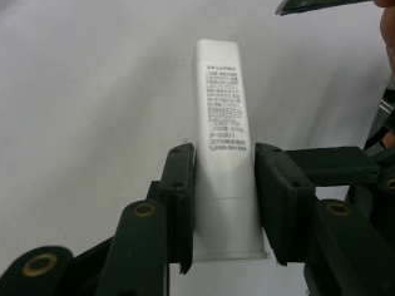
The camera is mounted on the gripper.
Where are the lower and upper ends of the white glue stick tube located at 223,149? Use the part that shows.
225,259 and 221,39
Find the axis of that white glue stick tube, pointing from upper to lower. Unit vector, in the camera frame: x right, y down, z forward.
[-0.01, 0.95, -0.30]
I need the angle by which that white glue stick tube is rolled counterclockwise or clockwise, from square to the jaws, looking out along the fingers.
0°.
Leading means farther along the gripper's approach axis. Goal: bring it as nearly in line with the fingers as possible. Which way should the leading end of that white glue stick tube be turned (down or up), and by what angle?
Turn it down by 54°.
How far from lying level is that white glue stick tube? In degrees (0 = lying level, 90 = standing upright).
0°.
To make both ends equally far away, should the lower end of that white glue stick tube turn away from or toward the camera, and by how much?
Turn it away from the camera by 20°.
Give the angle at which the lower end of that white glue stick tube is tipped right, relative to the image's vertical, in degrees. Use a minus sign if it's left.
1
